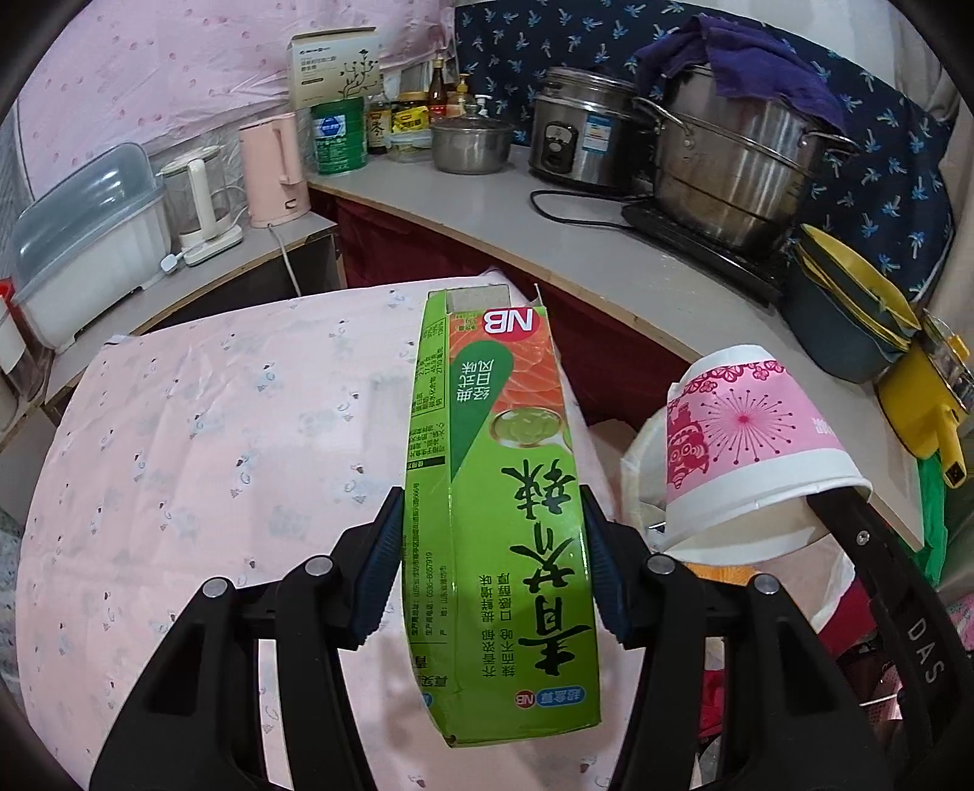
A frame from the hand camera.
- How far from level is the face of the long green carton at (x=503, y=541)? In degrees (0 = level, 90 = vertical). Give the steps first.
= Normal (right, down, forward): (-0.14, -0.52, -0.84)
Up: (0.04, -0.66, -0.75)
Result: 14 deg
